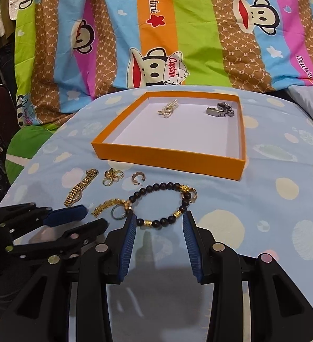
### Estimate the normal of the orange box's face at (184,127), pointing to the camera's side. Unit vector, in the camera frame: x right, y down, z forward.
(-0.18, -0.67, -0.72)

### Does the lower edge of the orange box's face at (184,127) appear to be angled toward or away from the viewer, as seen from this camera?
toward the viewer

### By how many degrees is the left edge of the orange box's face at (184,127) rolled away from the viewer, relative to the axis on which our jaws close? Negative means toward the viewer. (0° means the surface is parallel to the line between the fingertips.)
10

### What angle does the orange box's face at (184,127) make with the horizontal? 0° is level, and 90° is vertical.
1°

